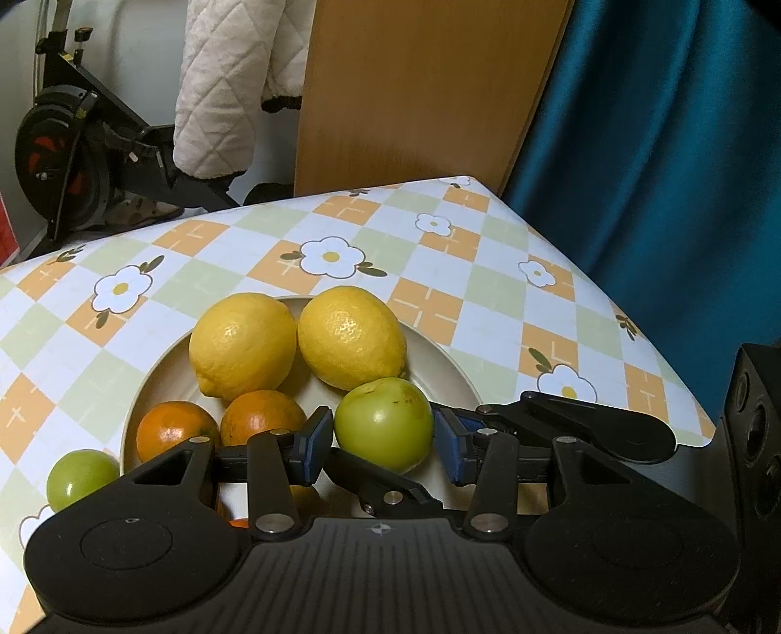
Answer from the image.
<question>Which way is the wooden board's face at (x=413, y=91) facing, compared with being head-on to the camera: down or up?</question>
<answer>Down.</answer>
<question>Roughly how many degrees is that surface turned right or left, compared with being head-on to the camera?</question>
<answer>Right by 4°.</answer>
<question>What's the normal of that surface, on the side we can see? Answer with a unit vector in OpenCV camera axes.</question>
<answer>x=0.00, y=0.74, z=-0.67</answer>
